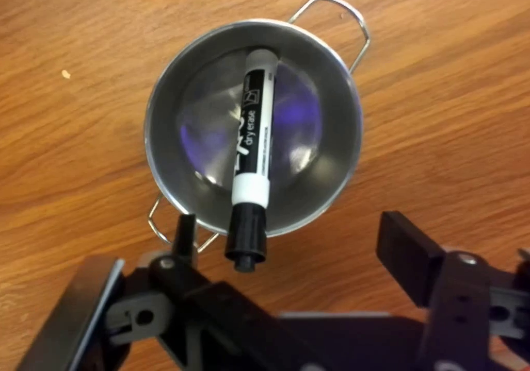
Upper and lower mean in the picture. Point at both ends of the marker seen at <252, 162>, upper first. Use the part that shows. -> <260, 48> and <245, 272>
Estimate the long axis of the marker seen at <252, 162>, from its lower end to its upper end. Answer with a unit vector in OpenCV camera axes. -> x=0.05, y=-0.95, z=0.32
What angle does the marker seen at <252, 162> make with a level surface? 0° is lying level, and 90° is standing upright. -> 30°
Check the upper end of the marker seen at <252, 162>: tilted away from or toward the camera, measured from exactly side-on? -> Away from the camera
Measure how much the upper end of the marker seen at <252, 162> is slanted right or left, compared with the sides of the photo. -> 4° right
